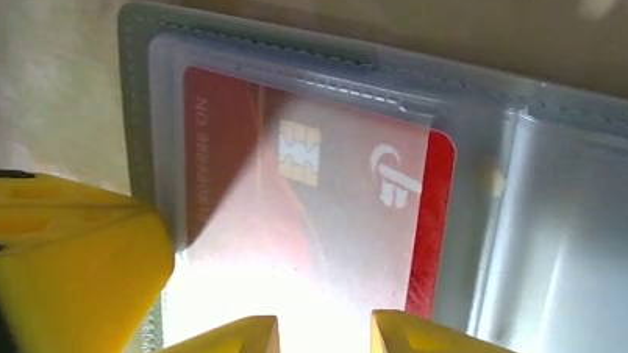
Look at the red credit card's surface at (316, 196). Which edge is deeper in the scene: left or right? the left edge
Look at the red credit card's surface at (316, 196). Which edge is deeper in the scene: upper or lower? the lower edge
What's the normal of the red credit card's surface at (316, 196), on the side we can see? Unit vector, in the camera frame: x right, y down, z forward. (-0.53, 0.34, -0.78)
